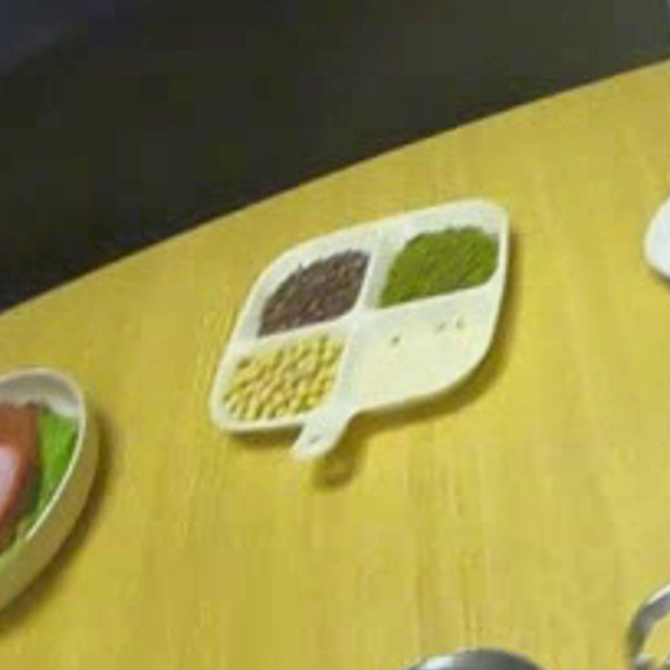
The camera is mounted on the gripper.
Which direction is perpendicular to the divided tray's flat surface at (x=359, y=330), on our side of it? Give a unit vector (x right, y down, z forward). (-0.44, -0.74, -0.51)
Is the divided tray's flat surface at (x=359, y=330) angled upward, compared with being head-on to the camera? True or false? True
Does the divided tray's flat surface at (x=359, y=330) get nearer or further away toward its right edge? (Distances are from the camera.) Nearer
